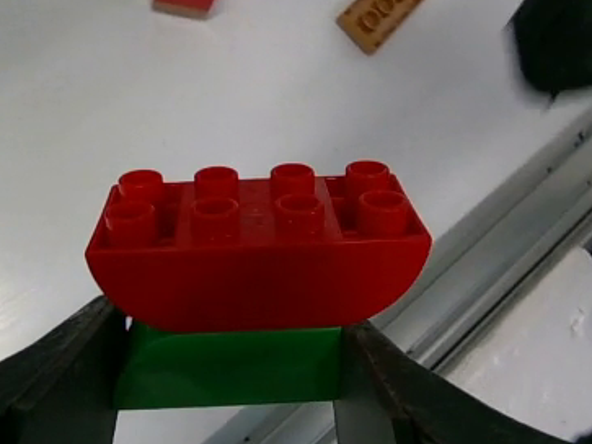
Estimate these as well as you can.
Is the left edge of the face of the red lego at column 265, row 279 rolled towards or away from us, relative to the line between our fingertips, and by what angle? Towards by 1°
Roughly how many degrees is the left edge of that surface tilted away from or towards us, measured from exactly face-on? Towards by 2°
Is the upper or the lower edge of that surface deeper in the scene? Lower
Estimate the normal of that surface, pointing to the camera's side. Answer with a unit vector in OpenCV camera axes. (0.07, 0.47, -0.88)
